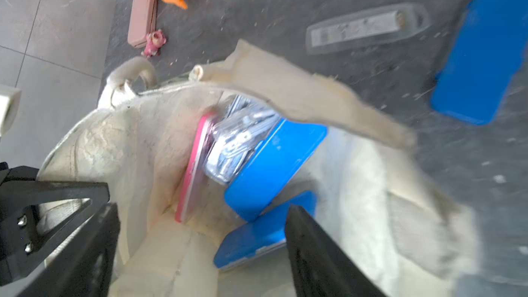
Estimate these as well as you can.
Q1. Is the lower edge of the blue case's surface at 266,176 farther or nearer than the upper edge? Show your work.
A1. Normal (right, down, forward): x=-0.06, y=0.50, z=-0.87
Result: Farther

